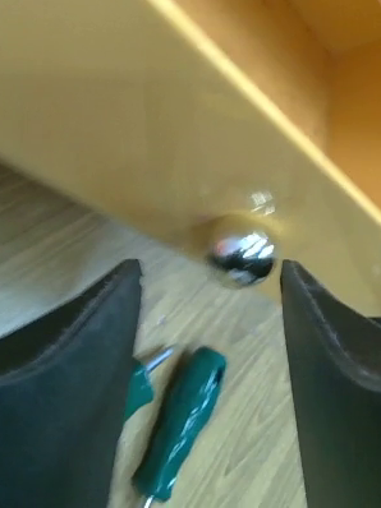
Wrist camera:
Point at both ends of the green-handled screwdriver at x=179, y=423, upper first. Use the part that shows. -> x=214, y=350 and x=140, y=506
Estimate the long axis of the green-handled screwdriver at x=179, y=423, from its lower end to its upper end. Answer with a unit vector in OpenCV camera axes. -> [0.45, -0.82, 0.35]
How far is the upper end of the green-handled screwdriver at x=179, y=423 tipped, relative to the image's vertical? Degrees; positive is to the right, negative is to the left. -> 25
